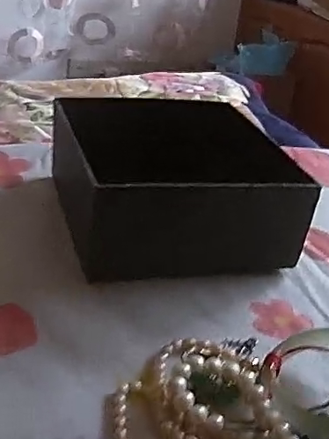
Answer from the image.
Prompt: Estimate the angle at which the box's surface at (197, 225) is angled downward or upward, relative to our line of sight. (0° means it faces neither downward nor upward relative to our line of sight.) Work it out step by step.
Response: Normal (right, down, forward): (0.30, 0.54, -0.79)
Result: downward by 36°

